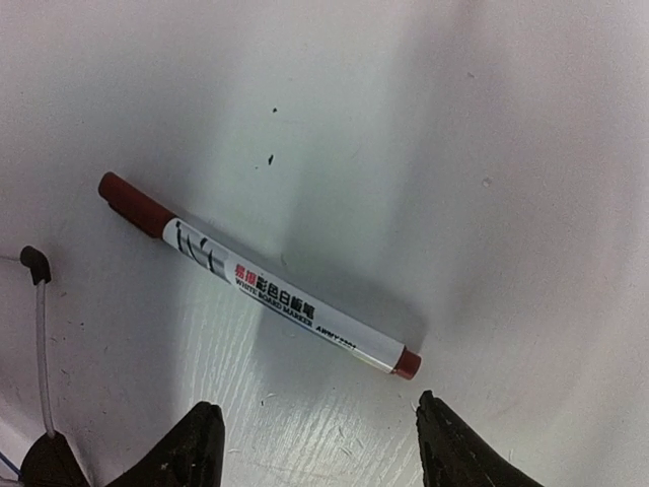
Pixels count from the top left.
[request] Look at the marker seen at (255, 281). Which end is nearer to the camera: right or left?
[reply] Right
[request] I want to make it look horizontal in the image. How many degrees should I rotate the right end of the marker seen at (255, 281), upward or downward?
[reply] Turn it 31 degrees up
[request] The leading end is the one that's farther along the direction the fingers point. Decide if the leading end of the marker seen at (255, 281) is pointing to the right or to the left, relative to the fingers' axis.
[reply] Left
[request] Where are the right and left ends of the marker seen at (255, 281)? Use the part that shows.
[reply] (417, 371) and (99, 182)
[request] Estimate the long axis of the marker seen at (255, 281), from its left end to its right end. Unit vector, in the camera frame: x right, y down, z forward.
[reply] [0.87, 0.47, -0.14]
